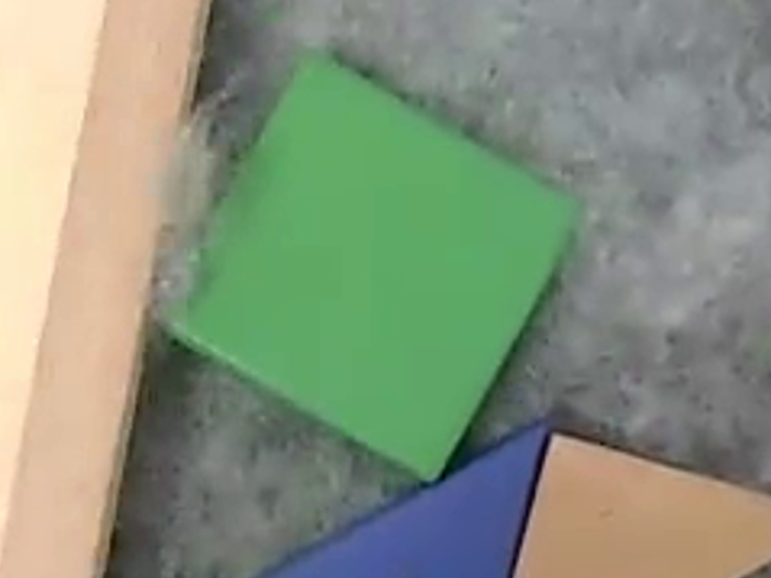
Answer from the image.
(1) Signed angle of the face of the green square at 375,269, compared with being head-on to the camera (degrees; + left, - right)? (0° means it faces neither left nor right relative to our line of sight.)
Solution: -2
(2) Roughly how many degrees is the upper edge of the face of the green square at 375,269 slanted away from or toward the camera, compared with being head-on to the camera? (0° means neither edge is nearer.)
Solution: 5 deg away
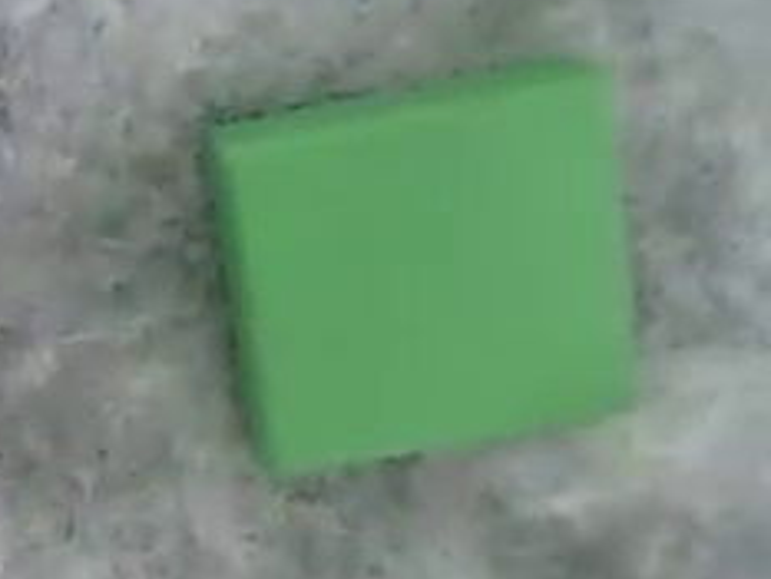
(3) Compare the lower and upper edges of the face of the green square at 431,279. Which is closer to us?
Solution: Upper
